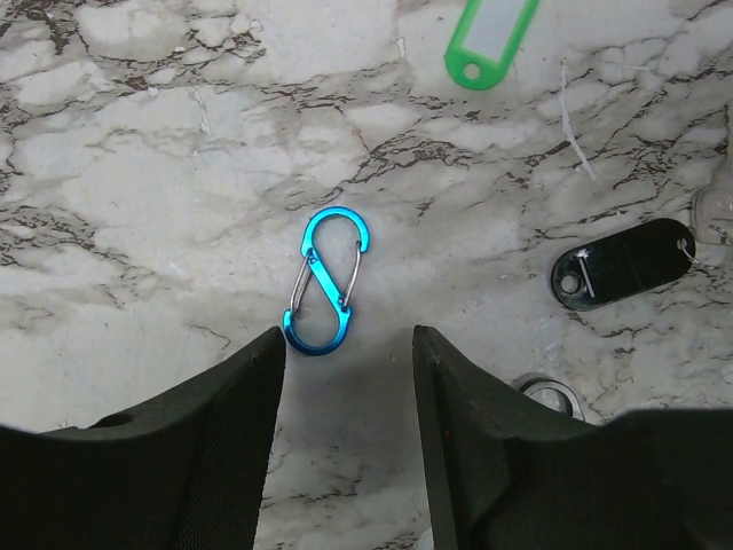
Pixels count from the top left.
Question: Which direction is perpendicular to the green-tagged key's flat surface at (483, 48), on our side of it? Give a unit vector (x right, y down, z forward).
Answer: (-0.04, -0.01, -1.00)

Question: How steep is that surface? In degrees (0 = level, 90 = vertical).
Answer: 0°

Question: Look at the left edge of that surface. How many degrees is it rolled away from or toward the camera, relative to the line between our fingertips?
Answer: 2° away

